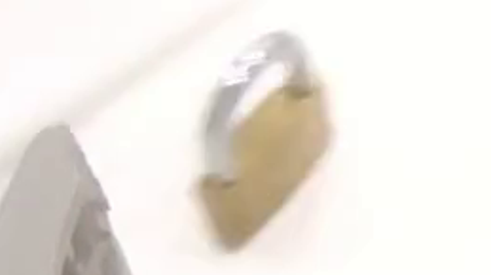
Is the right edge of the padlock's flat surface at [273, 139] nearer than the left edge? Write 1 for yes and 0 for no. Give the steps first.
Normal (right, down, forward): x=0.75, y=0.48, z=-0.46
Result: 0
